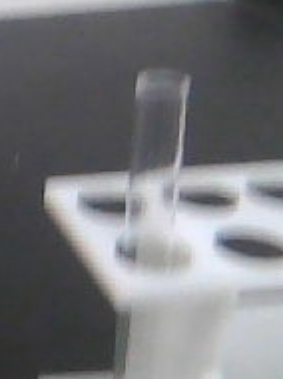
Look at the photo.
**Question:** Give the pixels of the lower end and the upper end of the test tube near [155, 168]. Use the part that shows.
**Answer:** [147, 267] and [164, 69]

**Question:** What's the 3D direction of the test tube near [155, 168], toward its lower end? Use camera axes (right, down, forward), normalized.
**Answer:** (-0.09, 0.90, 0.43)

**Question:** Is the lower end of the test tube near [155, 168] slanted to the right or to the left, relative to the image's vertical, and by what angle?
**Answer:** To the left by 5°

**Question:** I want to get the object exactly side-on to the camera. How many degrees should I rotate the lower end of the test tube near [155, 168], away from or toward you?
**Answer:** Turn it toward me by 24°

